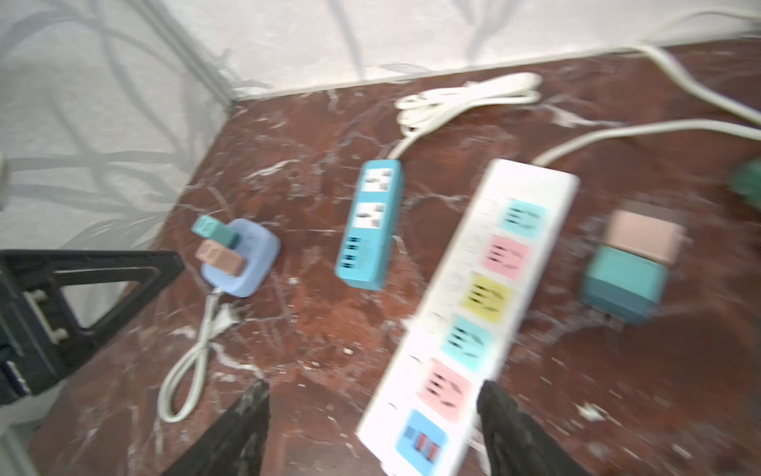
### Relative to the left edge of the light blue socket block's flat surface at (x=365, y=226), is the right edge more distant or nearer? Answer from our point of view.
nearer

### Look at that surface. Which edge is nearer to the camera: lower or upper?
the lower edge

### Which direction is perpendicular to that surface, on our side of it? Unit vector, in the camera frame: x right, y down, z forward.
[-0.33, -0.44, -0.84]

